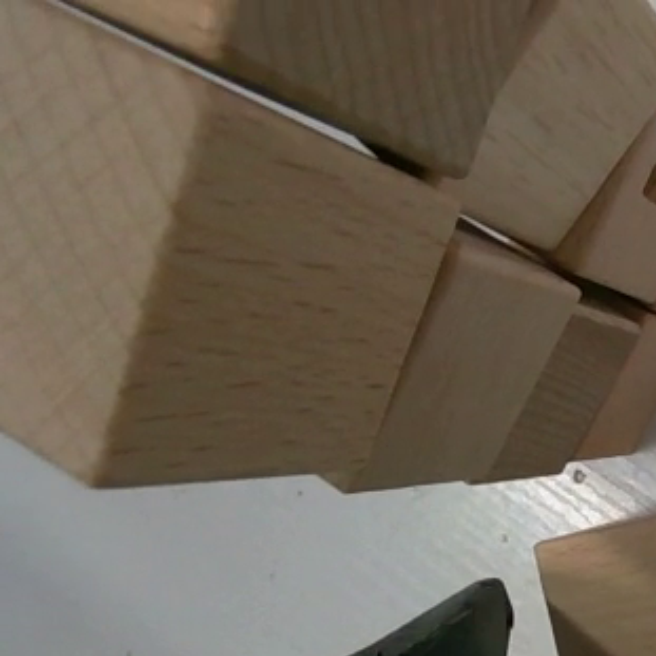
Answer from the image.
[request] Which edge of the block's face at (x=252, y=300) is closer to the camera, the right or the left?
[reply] the left edge
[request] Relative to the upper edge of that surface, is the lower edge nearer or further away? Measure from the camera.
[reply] further away
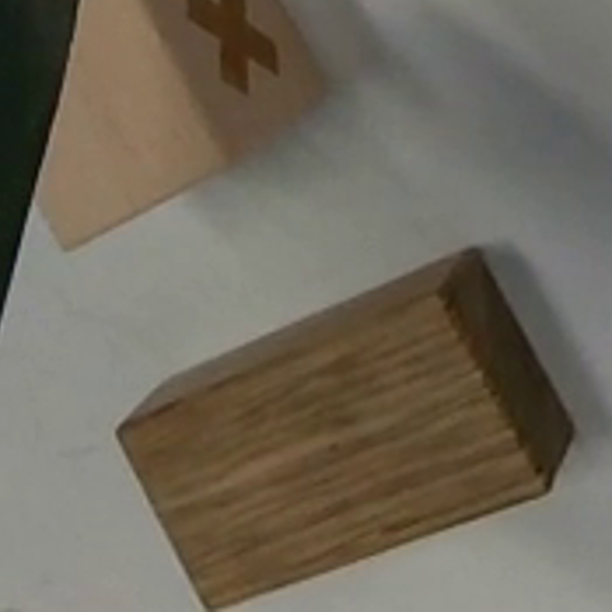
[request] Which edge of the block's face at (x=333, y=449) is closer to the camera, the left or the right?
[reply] the right edge
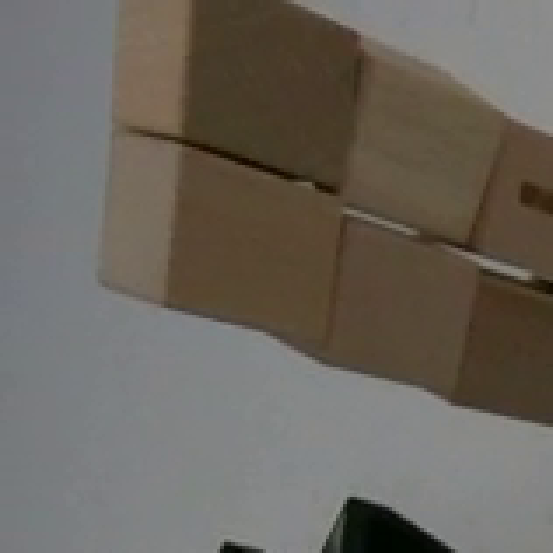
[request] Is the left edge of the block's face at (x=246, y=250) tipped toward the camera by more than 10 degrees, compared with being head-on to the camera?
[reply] yes
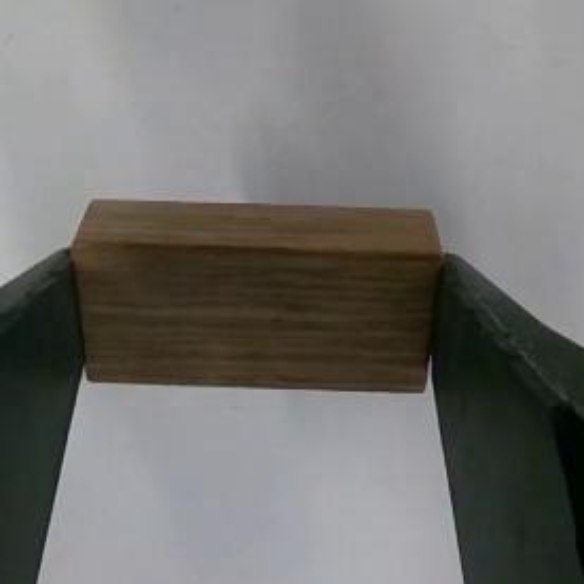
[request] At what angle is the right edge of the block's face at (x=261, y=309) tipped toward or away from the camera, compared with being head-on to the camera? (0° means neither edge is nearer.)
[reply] toward the camera by 2 degrees
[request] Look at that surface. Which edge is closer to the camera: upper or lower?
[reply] the upper edge
